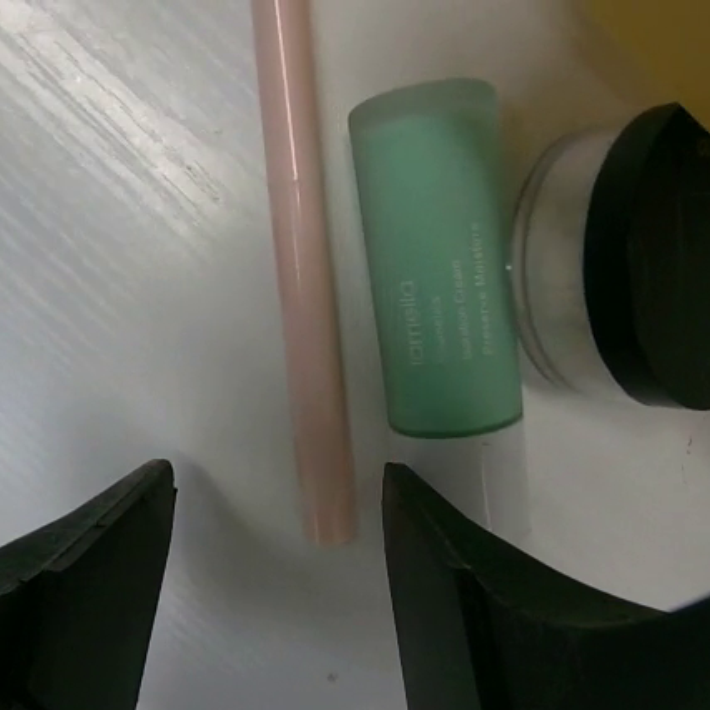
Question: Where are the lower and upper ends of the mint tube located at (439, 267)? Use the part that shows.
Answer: (459, 437) and (417, 84)

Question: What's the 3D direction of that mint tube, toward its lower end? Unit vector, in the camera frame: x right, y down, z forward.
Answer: (0.13, 0.99, 0.08)

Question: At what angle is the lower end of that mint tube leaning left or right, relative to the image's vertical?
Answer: Right by 7°

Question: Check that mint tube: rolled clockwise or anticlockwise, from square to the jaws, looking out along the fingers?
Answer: Anticlockwise

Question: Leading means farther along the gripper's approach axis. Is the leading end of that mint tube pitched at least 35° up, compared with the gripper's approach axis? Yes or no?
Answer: Yes

